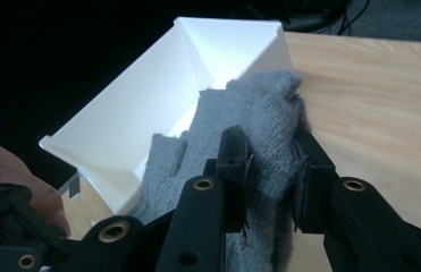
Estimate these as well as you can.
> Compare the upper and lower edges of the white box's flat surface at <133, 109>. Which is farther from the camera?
Lower
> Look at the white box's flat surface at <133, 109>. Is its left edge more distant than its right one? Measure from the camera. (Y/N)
N
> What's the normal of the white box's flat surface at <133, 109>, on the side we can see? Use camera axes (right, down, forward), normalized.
x=0.64, y=0.30, z=-0.71
